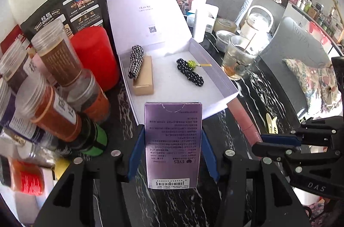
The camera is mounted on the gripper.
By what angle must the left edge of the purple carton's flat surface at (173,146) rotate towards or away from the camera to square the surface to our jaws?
0°.

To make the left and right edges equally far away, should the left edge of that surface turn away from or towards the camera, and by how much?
Turn it 2° away from the camera.

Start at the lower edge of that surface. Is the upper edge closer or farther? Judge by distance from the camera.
Closer.

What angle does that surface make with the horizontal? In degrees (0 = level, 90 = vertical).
30°.

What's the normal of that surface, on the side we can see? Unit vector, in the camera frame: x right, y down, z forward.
[0.03, 0.10, -0.99]

